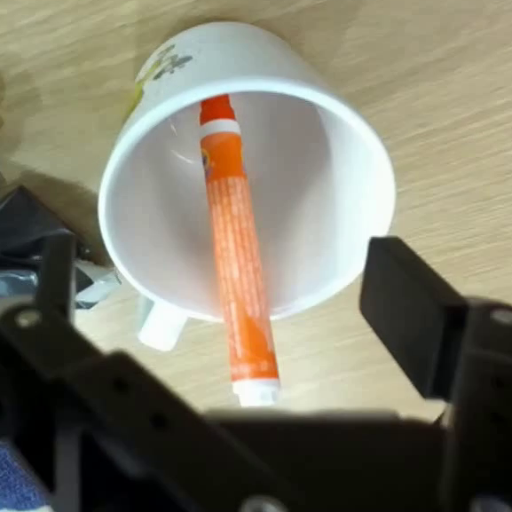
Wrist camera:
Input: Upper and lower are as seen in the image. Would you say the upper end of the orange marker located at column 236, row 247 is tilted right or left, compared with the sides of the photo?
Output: Left.
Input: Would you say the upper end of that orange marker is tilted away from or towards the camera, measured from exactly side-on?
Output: Away.
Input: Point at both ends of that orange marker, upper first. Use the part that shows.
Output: column 212, row 97 and column 261, row 405
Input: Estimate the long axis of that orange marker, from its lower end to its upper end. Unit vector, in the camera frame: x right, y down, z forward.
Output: [-0.15, -0.96, 0.25]
